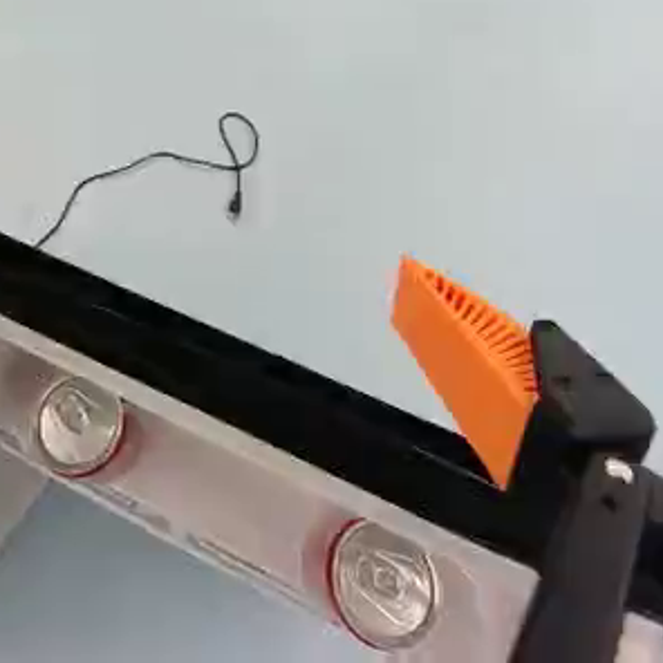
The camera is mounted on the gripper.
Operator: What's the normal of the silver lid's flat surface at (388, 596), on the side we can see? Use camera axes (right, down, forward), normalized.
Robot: [0.06, -0.14, -0.99]
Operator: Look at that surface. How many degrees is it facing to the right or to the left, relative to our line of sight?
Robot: 7 degrees right
